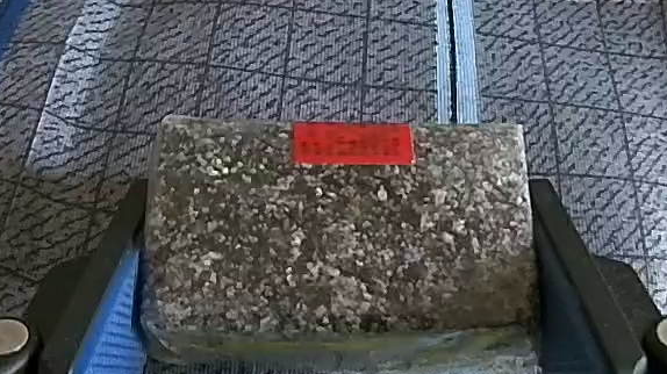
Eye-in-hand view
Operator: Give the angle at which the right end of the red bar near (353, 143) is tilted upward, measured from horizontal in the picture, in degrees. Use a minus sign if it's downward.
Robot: -1
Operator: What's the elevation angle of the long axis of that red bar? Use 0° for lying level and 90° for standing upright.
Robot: 2°
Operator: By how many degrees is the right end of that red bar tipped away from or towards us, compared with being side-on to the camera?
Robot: 4° away
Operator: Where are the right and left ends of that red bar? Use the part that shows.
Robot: (414, 144) and (291, 142)
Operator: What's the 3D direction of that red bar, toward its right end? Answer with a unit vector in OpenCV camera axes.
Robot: (1.00, 0.02, 0.05)
